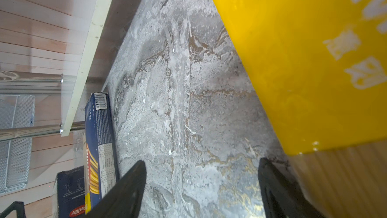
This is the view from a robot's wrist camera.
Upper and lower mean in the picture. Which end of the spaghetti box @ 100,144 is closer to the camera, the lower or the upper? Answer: lower
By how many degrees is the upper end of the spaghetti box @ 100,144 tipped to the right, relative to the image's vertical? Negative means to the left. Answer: -5
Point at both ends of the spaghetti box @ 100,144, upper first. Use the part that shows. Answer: 95,92 and 105,203
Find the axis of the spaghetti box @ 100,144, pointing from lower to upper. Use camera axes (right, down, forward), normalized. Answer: (-0.36, -0.89, 0.28)
